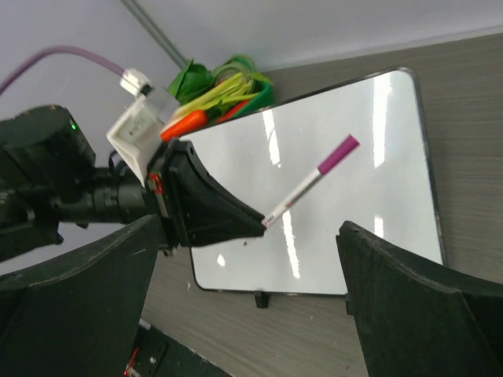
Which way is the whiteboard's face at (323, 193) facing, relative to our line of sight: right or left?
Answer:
left
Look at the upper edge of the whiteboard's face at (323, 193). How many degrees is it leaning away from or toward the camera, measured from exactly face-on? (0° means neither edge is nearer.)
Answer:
8° toward
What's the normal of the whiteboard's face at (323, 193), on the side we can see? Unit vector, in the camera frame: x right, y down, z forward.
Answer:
(-0.52, 0.11, -0.85)
